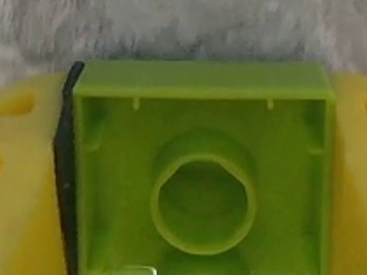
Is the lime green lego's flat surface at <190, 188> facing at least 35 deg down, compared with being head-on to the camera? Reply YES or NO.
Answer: NO
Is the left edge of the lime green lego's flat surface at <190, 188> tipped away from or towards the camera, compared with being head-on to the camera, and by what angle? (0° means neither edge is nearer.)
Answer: Away by 3 deg.
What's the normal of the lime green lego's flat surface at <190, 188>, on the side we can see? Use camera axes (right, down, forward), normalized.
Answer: (-0.06, 0.37, -0.93)
